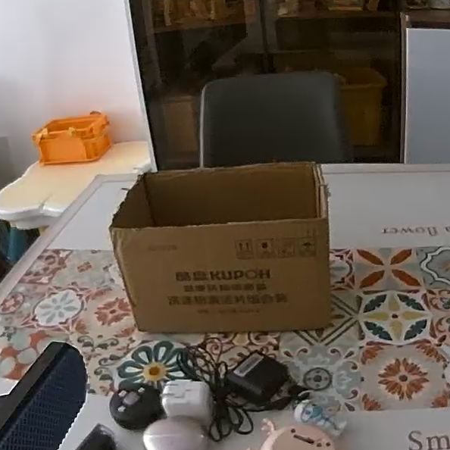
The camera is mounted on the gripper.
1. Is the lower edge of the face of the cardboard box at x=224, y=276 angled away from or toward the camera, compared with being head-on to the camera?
Away
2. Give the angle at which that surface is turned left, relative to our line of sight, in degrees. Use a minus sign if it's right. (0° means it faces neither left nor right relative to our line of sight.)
9
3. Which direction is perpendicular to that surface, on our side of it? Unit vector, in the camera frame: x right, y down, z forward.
[-0.13, 0.52, -0.85]
